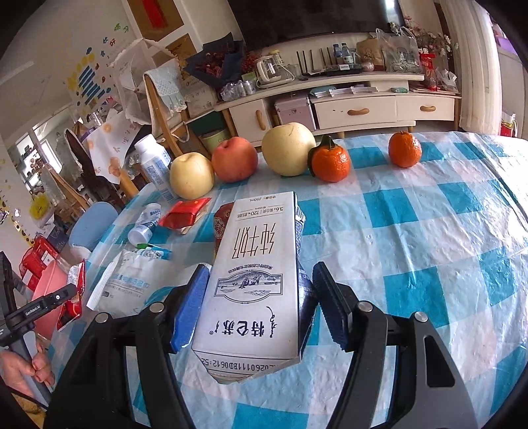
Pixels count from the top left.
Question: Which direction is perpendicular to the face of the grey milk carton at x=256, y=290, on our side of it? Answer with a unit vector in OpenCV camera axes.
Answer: x=-0.22, y=-0.76, z=-0.61

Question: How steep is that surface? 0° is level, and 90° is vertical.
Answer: 6°

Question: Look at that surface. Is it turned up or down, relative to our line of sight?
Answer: up

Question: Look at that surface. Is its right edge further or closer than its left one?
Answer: closer

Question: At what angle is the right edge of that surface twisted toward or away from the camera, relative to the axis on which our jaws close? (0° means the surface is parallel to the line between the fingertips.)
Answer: 14° toward

